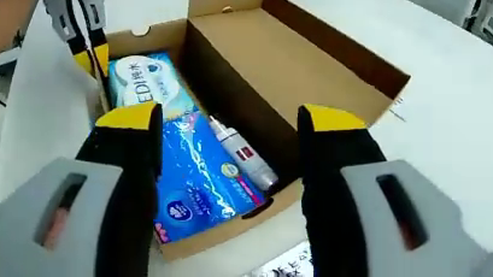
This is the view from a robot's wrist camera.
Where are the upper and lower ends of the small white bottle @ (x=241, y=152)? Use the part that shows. (x=211, y=116) and (x=272, y=186)
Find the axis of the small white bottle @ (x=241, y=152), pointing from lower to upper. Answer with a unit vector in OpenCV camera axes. x=-0.59, y=-0.69, z=0.42
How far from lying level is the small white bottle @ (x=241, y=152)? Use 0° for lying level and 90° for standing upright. 1 degree
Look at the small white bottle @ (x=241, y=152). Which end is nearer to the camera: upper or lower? Lower
